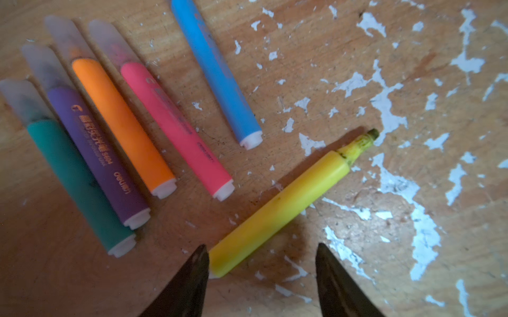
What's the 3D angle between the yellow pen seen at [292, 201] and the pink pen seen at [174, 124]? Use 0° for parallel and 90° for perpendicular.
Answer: 87°
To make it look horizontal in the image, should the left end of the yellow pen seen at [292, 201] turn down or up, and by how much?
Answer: turn it up by 39°
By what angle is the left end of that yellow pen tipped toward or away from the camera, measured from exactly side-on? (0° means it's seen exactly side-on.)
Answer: away from the camera by 5°
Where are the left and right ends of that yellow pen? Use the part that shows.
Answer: [207, 271] and [377, 131]
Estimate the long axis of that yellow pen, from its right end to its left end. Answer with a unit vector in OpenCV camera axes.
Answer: (-0.78, 0.62, 0.09)
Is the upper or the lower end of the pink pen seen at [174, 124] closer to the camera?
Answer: the lower end
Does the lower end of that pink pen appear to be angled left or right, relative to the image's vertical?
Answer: right
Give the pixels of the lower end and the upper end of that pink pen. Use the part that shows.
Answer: [228, 196] and [94, 19]
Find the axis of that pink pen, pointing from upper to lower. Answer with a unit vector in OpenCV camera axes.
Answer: (0.65, 0.76, -0.09)
